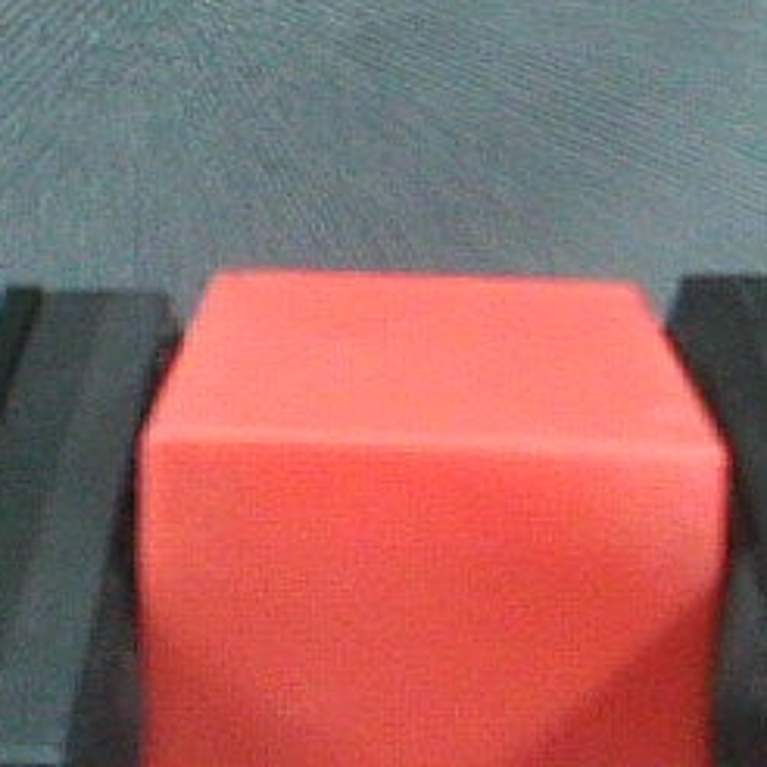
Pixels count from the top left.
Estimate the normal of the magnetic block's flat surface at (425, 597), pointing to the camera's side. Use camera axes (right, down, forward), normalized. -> x=-0.04, y=0.46, z=-0.88
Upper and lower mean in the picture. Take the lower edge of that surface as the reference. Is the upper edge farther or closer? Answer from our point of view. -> Closer.
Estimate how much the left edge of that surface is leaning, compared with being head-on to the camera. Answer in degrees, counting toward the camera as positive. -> -1
